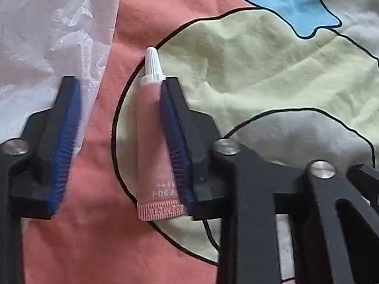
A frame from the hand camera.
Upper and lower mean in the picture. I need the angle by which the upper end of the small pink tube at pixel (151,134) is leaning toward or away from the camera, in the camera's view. 10° away from the camera
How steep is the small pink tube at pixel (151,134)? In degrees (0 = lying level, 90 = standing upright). 1°
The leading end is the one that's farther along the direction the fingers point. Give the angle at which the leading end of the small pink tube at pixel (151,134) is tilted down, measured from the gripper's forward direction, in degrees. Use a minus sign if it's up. -42
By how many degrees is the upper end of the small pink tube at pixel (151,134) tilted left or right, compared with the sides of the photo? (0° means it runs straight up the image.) 4° left
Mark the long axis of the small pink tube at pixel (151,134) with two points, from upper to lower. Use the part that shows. (145,48) and (157,220)
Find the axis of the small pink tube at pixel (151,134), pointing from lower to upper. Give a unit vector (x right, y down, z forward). x=-0.11, y=-0.99, z=0.12
